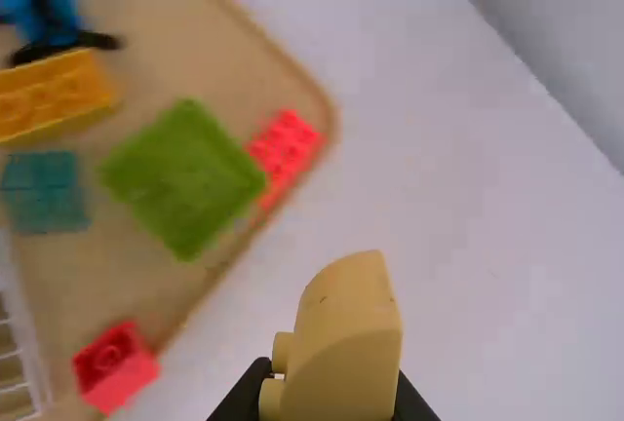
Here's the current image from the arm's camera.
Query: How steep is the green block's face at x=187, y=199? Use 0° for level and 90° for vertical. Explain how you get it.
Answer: Normal (right, down, forward): x=0.26, y=-0.08, z=-0.96
Up: x=0.32, y=-0.15, z=-0.94
Result: 6 deg
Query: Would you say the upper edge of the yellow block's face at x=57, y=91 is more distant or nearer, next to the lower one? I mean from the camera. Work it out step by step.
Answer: Normal (right, down, forward): x=0.34, y=-0.12, z=-0.93
Result: more distant
